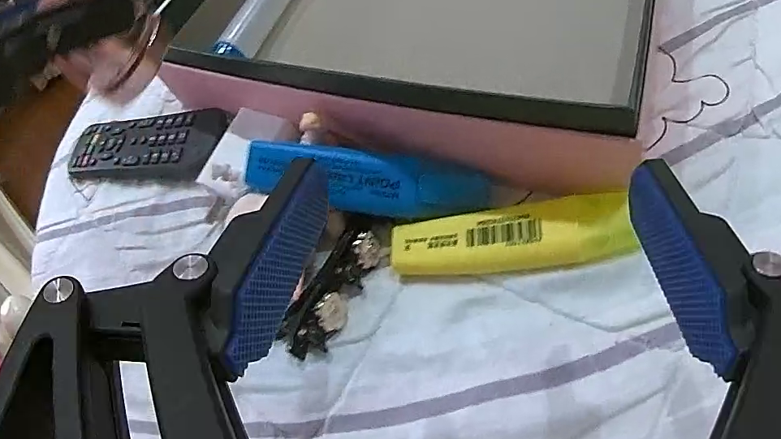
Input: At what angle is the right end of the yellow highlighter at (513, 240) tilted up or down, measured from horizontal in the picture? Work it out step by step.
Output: Ends: right (634, 218); left (390, 254)
Result: 8 degrees up
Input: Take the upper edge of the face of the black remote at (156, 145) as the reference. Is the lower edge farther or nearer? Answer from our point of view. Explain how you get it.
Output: Normal (right, down, forward): x=-0.35, y=-0.44, z=-0.83
Result: nearer
